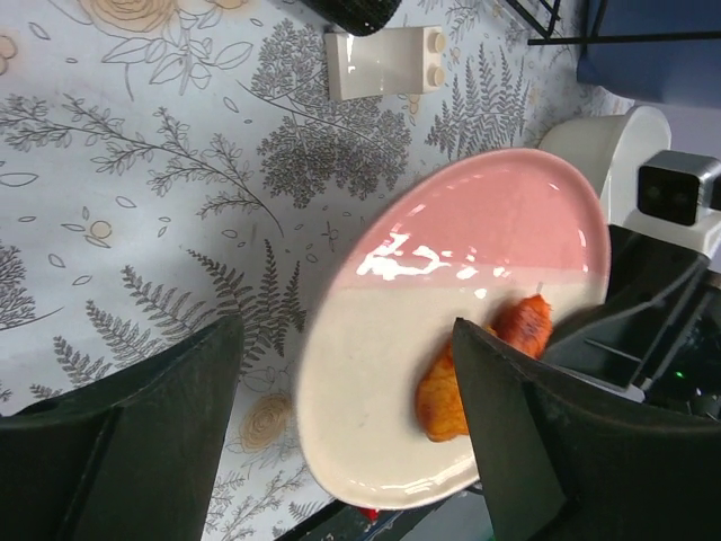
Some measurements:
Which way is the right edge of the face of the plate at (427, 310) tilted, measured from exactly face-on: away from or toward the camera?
Away from the camera
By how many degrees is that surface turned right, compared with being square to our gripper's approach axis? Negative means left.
33
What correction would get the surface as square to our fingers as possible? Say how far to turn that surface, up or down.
Turn it down by 27°
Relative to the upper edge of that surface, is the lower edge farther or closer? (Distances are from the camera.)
Farther
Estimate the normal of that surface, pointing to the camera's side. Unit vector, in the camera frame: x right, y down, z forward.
x=0.51, y=0.34, z=-0.79
